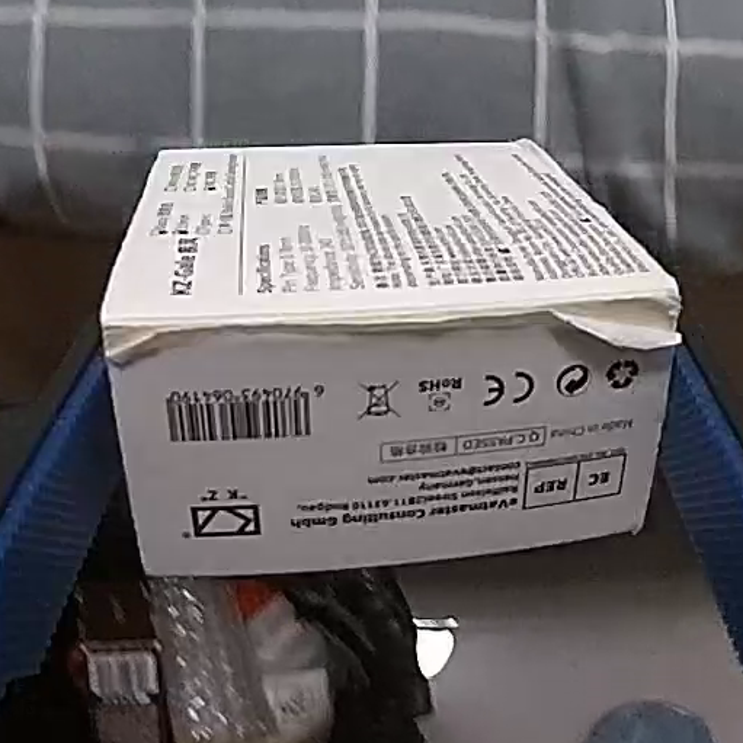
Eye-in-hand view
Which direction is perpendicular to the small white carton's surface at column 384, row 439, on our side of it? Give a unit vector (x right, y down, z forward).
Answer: [0.14, 0.50, -0.86]
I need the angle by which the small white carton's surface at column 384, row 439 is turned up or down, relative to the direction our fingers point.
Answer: Up by 2 degrees.
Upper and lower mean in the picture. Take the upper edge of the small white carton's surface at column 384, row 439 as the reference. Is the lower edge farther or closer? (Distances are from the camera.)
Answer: Farther.
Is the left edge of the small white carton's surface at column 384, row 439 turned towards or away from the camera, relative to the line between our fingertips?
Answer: Towards the camera.
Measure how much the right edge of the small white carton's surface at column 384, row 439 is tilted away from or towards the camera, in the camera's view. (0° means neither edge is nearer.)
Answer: Away from the camera by 11 degrees.
